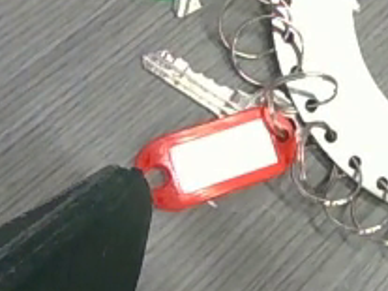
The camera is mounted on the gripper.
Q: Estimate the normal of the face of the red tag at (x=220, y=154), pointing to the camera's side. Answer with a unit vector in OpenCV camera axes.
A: x=0.18, y=-0.09, z=-0.98
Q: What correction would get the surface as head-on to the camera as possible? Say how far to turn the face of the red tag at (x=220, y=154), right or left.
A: Turn it 12 degrees left
